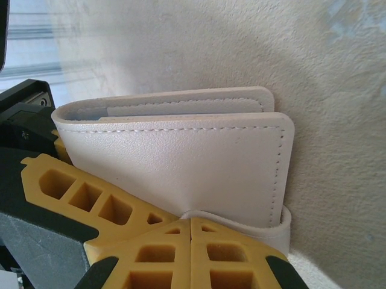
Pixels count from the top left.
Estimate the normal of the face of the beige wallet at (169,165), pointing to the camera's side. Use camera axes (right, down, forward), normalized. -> x=-0.23, y=0.50, z=-0.83
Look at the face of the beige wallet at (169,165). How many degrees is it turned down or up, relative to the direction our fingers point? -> down by 4 degrees
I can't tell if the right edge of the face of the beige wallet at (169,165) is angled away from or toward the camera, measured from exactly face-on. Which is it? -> toward
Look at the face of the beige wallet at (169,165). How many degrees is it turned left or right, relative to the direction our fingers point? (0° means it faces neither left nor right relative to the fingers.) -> left by 13 degrees
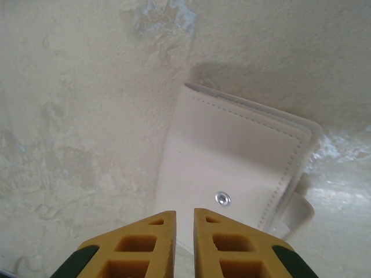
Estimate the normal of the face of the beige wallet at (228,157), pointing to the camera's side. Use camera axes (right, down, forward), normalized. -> x=-0.49, y=0.25, z=-0.83
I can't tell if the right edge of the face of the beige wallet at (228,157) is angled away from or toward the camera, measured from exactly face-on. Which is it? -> toward
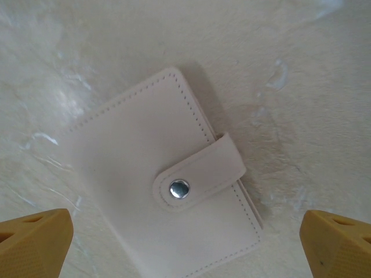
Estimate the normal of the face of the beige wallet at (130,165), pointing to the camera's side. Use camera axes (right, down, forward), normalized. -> x=-0.05, y=0.18, z=-0.98
